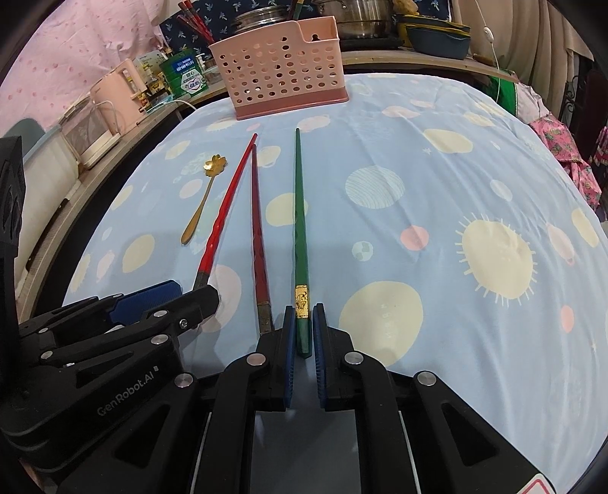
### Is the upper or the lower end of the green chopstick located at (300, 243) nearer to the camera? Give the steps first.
Ends: lower (304, 358); upper (297, 128)
Axis, upper to lower (right, down, forward): x=0.03, y=0.79, z=-0.61
Result: The lower end.

